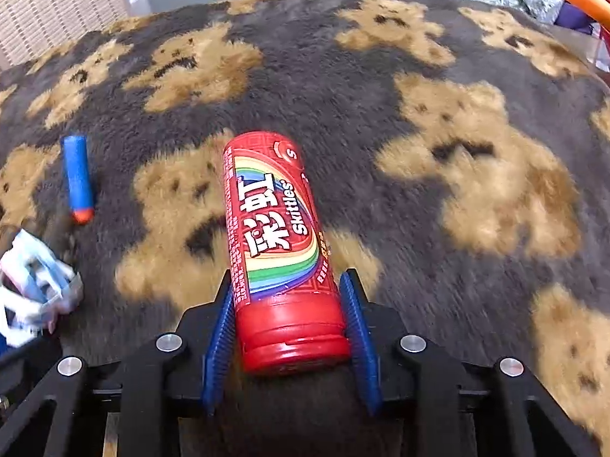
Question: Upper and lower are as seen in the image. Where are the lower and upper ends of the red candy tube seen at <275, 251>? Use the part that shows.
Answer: <295, 371> and <257, 131>

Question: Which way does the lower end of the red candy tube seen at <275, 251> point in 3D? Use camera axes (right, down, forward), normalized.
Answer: [0.18, 0.86, -0.48]

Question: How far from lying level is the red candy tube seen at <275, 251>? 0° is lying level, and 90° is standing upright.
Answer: 3°

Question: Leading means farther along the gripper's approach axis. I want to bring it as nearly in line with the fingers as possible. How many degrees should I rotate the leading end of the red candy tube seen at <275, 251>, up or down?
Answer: turn it 40° down

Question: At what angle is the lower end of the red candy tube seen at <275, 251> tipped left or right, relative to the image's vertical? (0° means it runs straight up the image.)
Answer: 9° right

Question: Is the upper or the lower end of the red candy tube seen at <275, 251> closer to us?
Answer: the lower end

